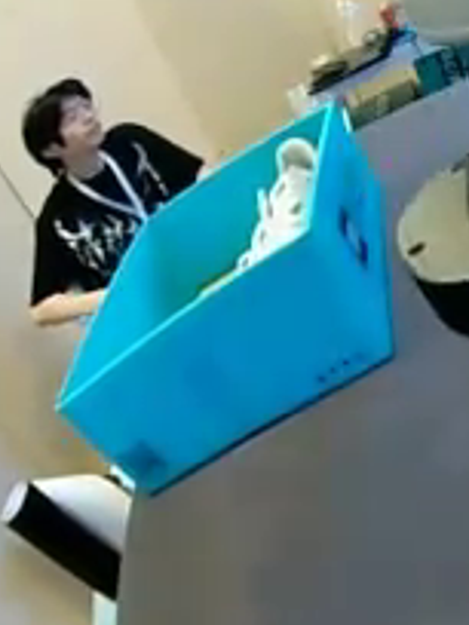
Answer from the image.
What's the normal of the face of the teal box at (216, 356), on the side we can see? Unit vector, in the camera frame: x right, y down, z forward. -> [-0.10, 0.57, -0.82]
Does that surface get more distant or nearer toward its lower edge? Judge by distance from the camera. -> More distant.
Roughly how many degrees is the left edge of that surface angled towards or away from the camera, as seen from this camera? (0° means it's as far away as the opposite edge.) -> 8 degrees away from the camera.
